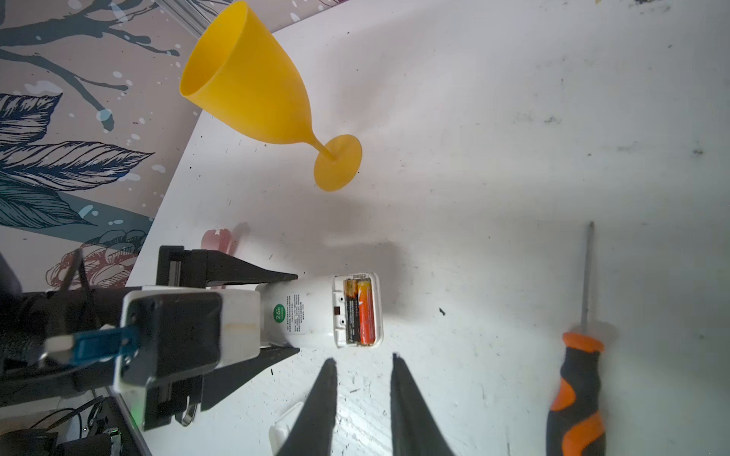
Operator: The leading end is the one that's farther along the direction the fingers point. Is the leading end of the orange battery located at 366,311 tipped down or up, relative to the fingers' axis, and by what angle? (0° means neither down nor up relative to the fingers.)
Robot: Up by 50°
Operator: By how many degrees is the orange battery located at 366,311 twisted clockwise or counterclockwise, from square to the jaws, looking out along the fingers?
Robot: Counterclockwise by 4°
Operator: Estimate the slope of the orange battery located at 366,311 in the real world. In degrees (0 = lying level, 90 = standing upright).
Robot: 9°
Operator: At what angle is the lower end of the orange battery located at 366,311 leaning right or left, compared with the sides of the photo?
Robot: Right by 3°
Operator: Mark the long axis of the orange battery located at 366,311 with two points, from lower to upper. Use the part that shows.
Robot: 368,345 and 364,279
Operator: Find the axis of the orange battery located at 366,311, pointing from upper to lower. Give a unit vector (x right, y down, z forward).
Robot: (0.06, 0.98, -0.21)
